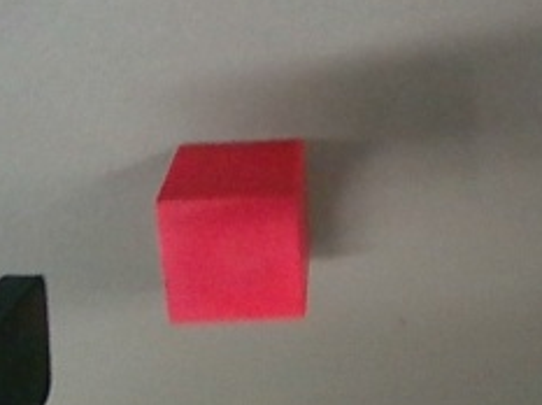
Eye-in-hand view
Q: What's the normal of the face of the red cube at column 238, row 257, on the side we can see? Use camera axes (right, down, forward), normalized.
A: (-0.01, 0.44, -0.90)
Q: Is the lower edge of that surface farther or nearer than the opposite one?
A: Farther
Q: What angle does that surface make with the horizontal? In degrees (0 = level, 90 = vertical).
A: 4 deg
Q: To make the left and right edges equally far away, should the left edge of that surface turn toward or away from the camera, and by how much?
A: Turn it 3 deg toward the camera
